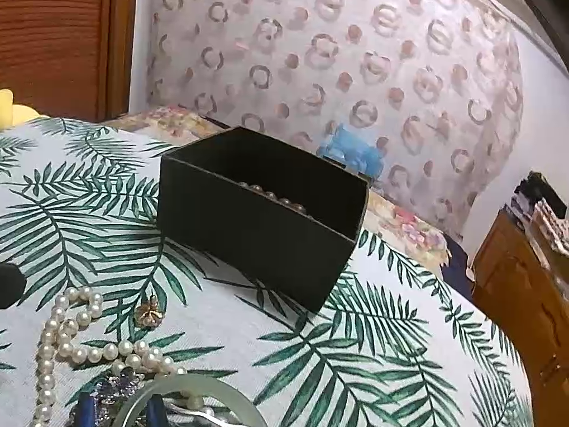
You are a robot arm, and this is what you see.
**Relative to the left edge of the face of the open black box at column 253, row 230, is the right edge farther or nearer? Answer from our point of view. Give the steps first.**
Normal (right, down, forward): (-0.29, 0.36, -0.88)
Result: Nearer.

